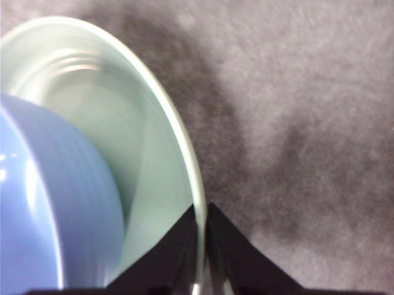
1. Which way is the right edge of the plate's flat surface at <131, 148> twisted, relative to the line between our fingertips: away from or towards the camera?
Towards.
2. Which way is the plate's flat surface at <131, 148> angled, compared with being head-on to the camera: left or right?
Left.
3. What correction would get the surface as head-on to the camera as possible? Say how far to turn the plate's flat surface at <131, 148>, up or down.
Turn it 5 deg up.
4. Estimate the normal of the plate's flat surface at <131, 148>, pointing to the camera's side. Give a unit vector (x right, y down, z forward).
[-0.41, 0.07, -0.91]
